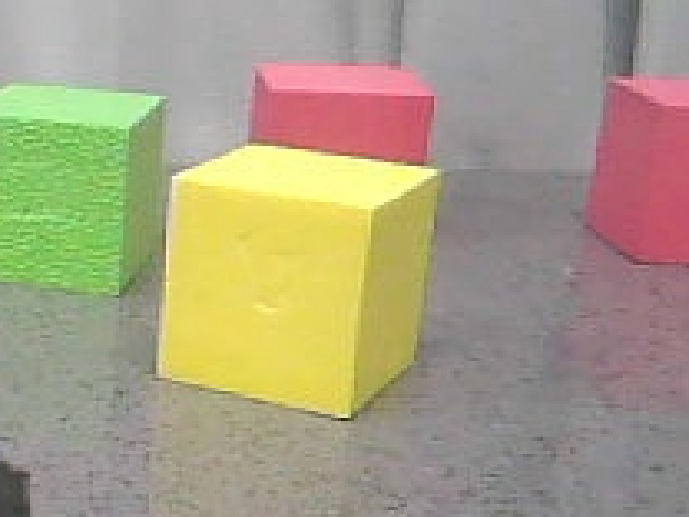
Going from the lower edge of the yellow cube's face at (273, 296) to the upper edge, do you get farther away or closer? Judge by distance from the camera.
Closer.
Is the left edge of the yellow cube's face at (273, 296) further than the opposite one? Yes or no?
Yes.
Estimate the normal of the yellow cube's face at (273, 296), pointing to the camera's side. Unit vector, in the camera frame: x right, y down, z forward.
(-0.33, 0.23, -0.92)
